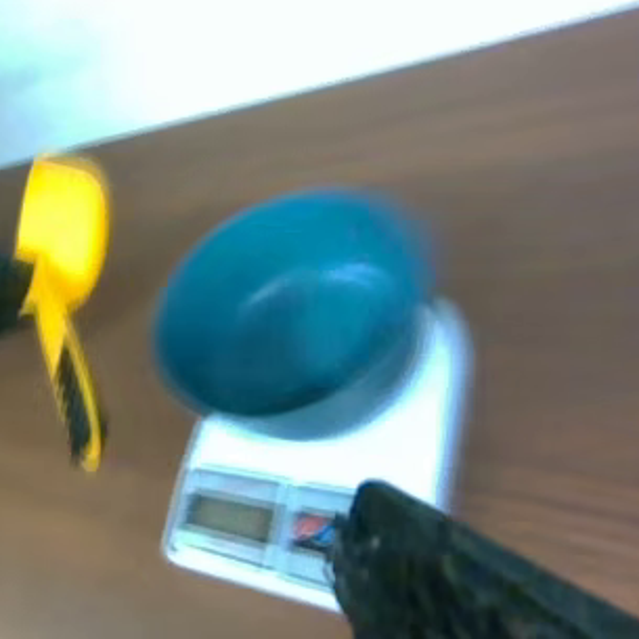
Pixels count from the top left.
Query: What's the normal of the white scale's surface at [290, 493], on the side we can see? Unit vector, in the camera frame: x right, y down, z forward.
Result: (-0.39, -0.46, -0.80)
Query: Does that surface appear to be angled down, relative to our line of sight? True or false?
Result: false
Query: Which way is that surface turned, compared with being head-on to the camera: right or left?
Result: left
